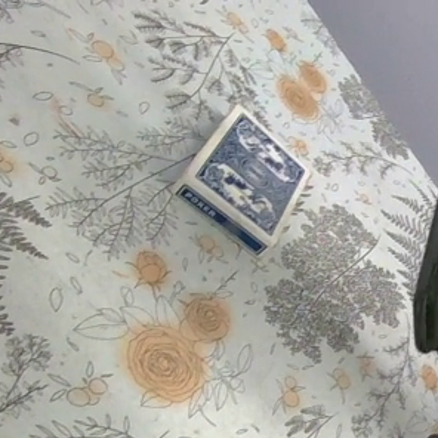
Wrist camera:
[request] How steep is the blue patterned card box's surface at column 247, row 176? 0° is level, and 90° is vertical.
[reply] 0 degrees
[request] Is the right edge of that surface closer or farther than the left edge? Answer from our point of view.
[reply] Farther
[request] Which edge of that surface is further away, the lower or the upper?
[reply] Upper
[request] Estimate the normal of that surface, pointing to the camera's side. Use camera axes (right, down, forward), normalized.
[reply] (0.53, -0.51, -0.68)
